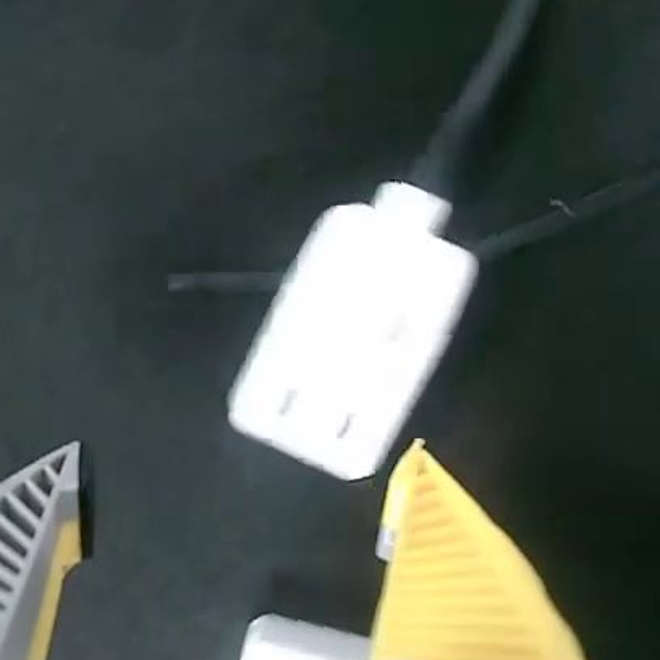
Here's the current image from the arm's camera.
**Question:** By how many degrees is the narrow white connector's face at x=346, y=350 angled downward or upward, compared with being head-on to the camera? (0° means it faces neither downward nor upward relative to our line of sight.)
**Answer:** downward by 2°

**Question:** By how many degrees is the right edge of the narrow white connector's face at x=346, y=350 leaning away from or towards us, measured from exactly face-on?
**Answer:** away from us by 4°

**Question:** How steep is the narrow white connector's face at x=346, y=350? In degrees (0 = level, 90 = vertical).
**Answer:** 2°

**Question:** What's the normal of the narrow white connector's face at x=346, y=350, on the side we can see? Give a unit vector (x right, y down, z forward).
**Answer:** (0.06, 0.00, -1.00)

